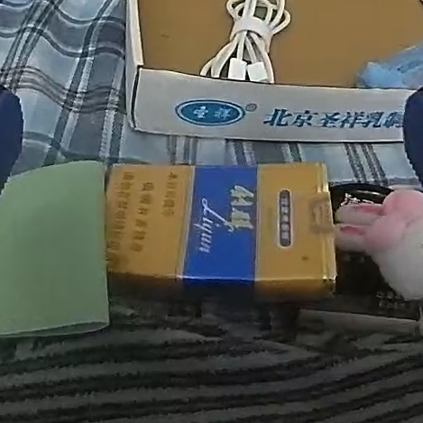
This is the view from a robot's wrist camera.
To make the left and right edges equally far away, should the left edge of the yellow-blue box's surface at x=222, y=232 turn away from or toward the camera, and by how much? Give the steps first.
Normal (right, down, forward): x=-0.06, y=-0.53, z=-0.84
Result: turn it 3 degrees toward the camera

